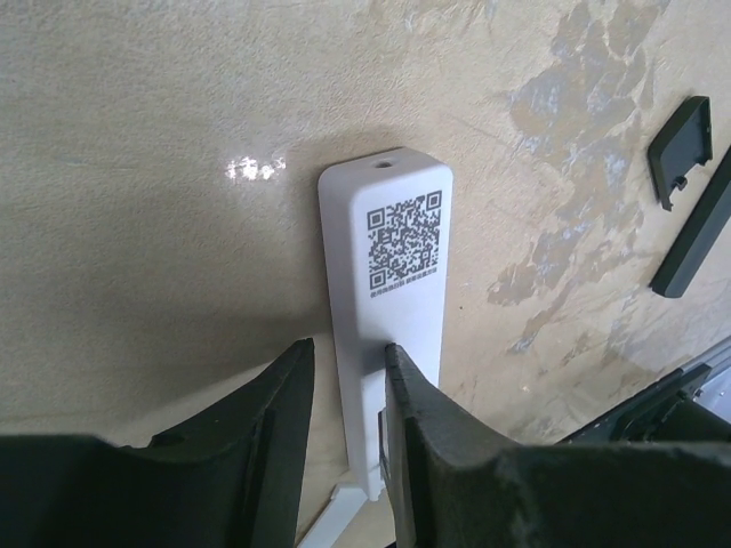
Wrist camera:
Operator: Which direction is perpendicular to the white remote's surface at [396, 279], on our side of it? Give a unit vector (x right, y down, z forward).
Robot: (0.54, 0.47, -0.71)
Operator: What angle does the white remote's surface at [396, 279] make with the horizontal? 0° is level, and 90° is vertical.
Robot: 0 degrees
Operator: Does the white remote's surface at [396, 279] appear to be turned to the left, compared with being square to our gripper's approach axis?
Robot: nope
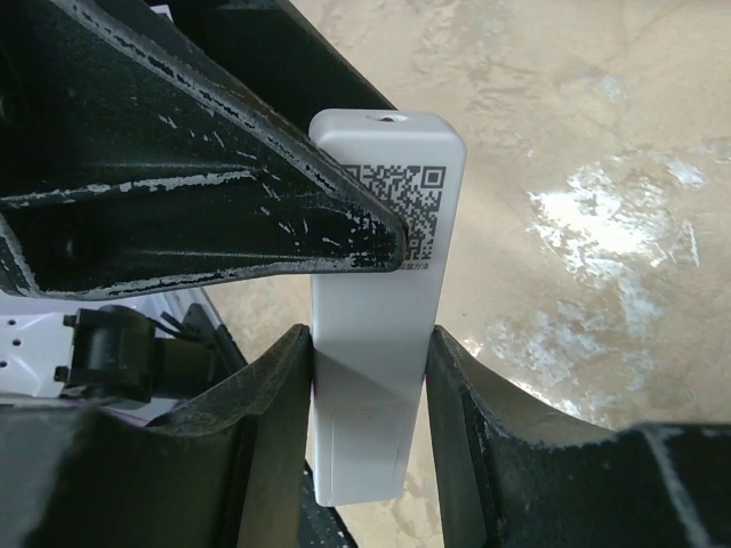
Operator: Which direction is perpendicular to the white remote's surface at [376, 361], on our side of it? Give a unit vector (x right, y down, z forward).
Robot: (0.06, 0.55, -0.83)
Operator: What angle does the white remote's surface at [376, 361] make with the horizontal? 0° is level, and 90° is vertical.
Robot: 66 degrees
